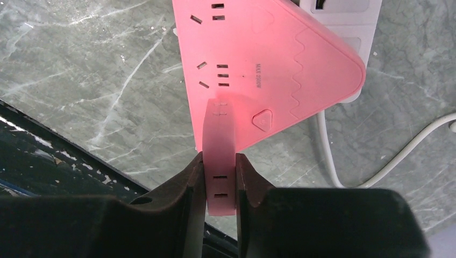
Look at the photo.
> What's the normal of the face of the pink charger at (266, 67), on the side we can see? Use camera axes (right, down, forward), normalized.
x=-0.15, y=0.50, z=-0.86
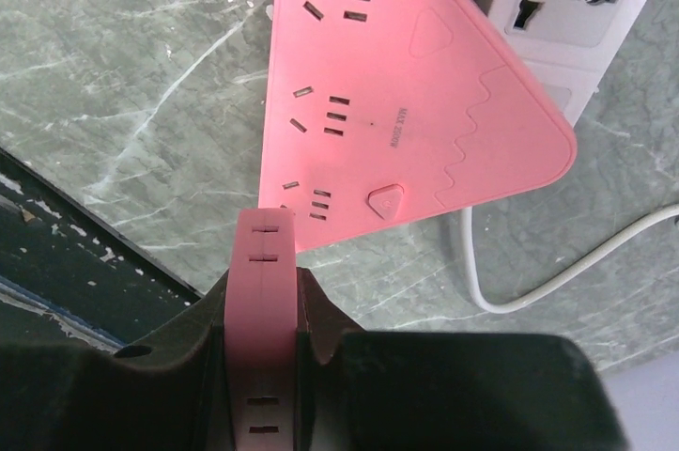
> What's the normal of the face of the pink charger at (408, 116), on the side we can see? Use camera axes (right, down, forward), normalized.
x=-0.13, y=0.57, z=-0.81
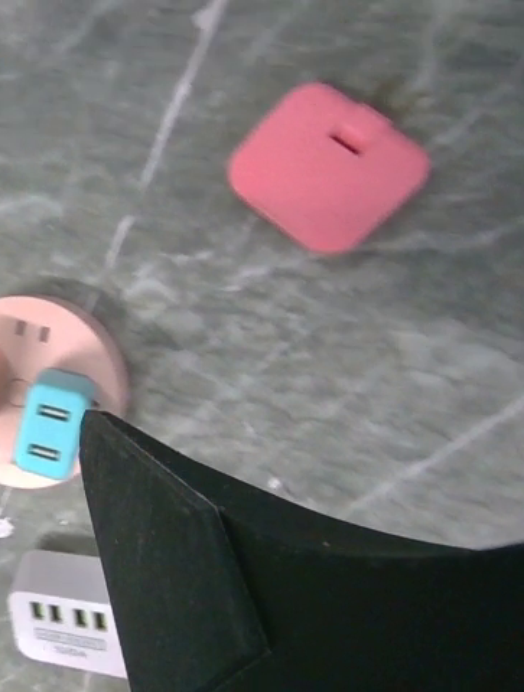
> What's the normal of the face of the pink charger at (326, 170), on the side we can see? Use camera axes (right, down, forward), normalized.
x=0.04, y=0.06, z=-1.00
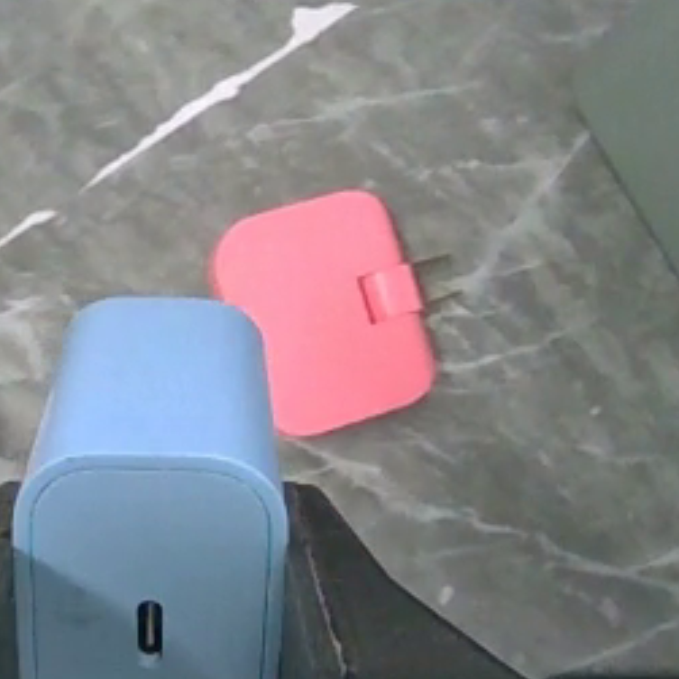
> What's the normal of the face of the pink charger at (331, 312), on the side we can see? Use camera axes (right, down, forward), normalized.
x=0.30, y=-0.12, z=-0.95
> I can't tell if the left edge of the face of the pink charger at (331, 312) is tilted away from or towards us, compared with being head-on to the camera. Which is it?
towards
